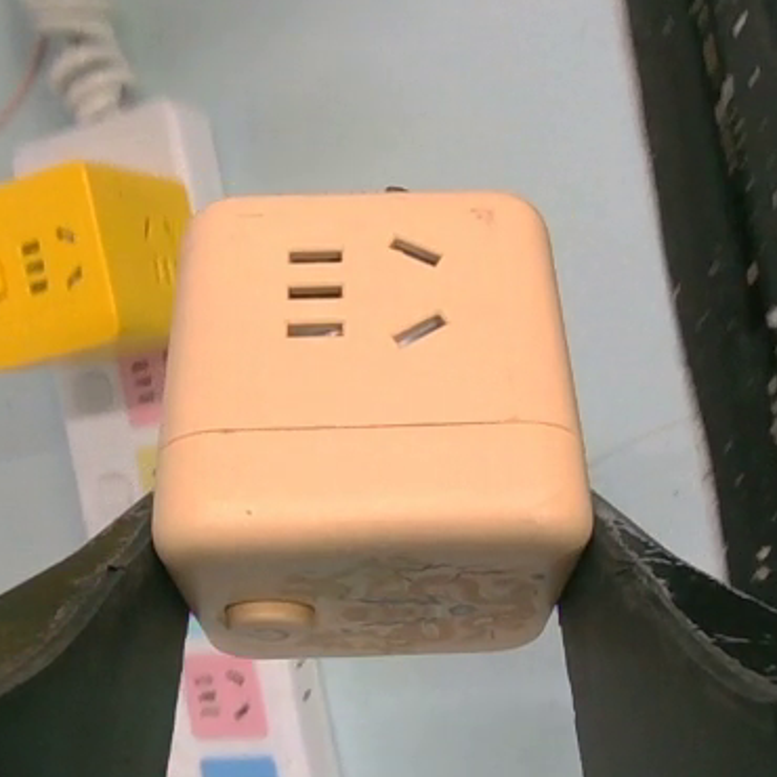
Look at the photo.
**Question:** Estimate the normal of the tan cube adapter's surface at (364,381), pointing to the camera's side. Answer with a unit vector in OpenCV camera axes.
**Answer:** (0.00, -0.49, -0.87)

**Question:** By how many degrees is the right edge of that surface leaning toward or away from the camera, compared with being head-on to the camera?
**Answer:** Toward by 1 deg

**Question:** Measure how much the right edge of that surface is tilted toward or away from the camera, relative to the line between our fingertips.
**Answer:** Away by 1 deg

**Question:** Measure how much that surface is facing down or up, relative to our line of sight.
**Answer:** Up by 30 deg

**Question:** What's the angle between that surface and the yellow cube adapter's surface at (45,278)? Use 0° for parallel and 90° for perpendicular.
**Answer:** 39 deg

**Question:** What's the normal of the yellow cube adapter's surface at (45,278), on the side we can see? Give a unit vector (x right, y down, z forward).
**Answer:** (-0.33, 0.09, -0.94)

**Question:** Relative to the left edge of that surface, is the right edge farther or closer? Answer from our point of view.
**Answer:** Closer

